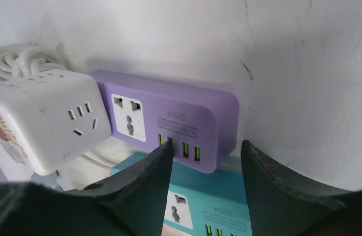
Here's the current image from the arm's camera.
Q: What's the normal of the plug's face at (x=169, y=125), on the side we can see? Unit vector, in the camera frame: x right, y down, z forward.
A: (-0.56, 0.35, -0.75)
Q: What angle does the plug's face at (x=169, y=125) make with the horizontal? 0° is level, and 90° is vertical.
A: 2 degrees
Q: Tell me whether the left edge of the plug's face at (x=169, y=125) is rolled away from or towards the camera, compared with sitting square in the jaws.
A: away
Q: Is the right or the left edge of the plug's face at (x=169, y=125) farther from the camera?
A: left
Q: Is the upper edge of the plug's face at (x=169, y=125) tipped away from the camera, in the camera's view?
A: nope
